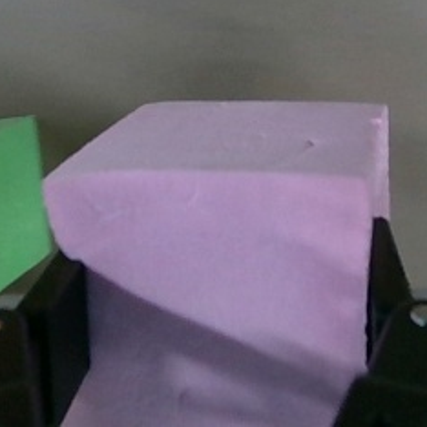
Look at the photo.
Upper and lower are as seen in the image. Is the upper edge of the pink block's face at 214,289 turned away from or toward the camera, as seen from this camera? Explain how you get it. Normal (right, down, forward): [-0.24, 0.37, -0.90]
Result: Toward.
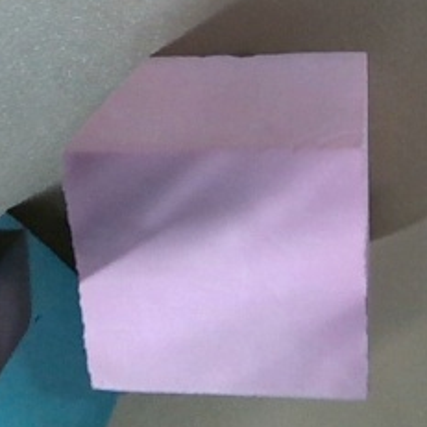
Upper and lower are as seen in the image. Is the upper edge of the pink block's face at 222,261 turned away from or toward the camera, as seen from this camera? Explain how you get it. Normal (right, down, forward): [-0.19, 0.50, -0.84]
Result: Toward.
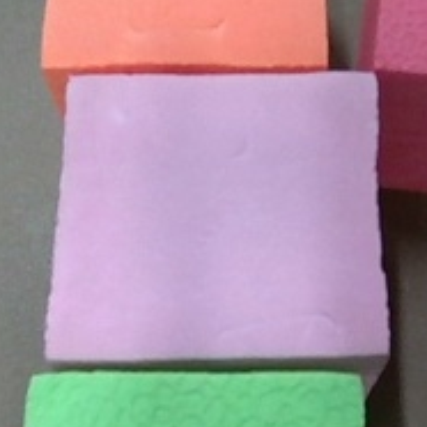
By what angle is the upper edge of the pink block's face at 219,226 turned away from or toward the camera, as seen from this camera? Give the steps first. Normal (right, down, forward): [-0.04, -0.37, -0.93]
Result: Away by 21 degrees.
